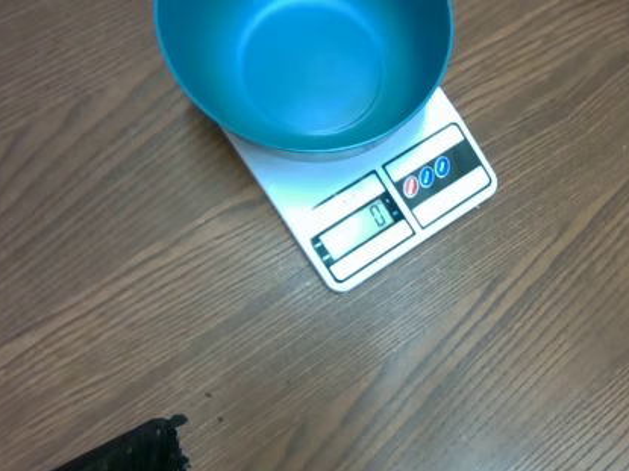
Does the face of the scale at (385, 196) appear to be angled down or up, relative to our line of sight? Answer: up
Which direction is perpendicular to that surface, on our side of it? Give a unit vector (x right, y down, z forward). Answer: (0.00, -0.11, -0.99)
